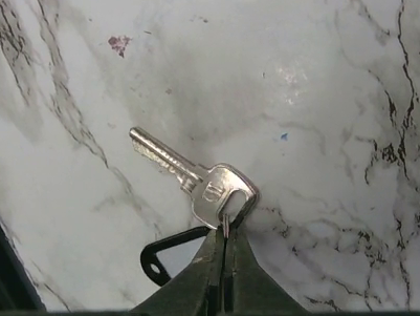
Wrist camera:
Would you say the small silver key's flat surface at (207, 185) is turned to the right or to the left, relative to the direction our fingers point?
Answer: left
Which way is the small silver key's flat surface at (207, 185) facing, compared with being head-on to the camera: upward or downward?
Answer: down
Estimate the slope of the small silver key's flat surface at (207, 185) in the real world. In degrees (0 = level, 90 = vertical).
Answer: 7 deg
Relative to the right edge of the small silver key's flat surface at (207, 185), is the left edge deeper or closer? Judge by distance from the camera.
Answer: deeper
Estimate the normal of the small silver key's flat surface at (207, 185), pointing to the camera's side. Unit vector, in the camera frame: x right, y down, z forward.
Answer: (-0.43, 0.24, -0.87)
